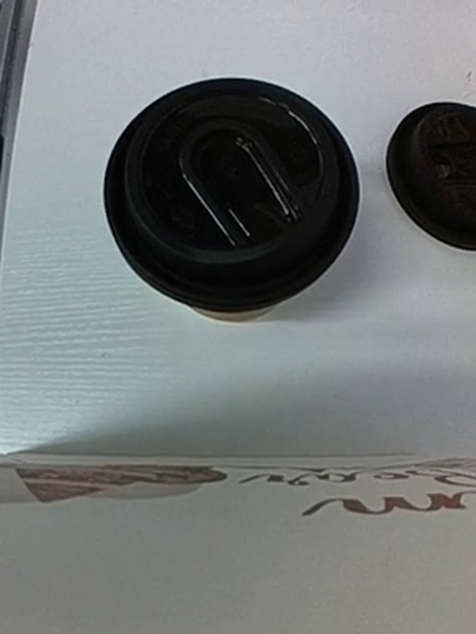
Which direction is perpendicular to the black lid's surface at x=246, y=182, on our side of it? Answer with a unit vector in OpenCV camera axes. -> x=0.00, y=-0.23, z=-0.97
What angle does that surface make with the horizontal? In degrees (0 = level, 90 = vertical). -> 2°
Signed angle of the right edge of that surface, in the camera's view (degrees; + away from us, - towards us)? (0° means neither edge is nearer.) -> 0
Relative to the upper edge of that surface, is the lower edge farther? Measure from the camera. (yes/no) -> no
